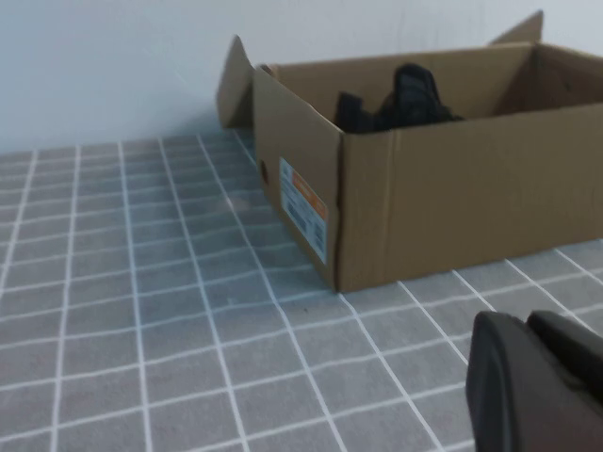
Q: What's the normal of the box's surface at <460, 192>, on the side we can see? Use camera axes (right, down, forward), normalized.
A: (0.33, 0.51, -0.80)
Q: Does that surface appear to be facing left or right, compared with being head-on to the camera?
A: right
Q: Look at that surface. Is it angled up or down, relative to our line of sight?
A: down
